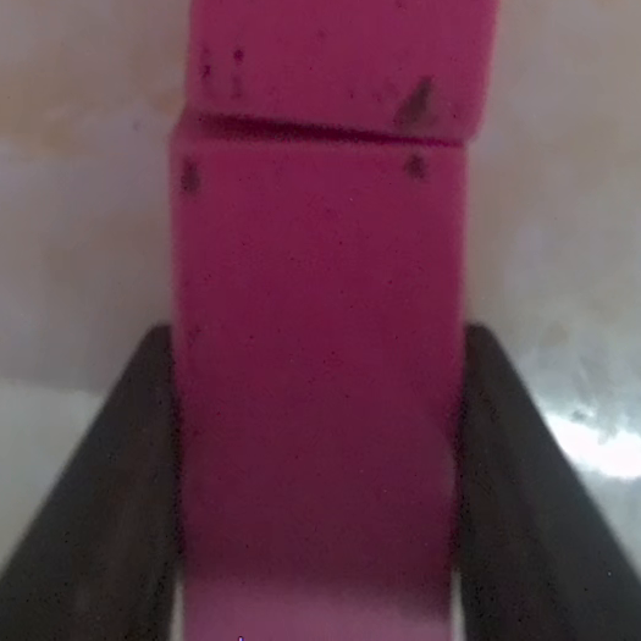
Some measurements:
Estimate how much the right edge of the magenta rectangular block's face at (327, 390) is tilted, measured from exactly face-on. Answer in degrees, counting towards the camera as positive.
0
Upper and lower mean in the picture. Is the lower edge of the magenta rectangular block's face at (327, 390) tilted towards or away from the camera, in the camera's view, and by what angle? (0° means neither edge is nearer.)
36° away.
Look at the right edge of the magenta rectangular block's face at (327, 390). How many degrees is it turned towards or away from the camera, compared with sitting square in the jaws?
0°.
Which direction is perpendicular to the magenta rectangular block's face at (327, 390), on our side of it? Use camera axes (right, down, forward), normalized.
[-0.01, 0.53, -0.85]
